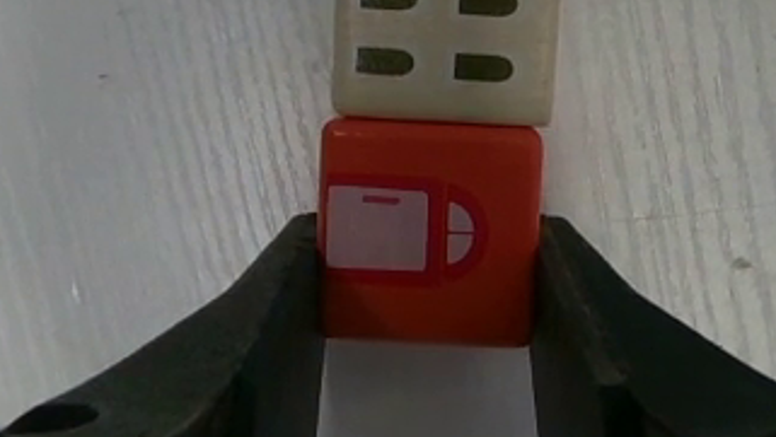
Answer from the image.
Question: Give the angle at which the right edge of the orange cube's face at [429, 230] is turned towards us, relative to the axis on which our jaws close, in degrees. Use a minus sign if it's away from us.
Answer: -1

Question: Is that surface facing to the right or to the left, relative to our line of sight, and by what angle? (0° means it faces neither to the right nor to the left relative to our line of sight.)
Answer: 0 deg.

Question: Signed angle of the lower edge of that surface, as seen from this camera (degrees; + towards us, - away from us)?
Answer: -13

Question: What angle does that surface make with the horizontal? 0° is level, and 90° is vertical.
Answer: 3 deg.

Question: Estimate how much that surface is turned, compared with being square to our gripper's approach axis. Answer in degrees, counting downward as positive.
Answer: -44

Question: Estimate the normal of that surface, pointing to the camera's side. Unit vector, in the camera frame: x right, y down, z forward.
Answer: [-0.04, 0.22, -0.97]

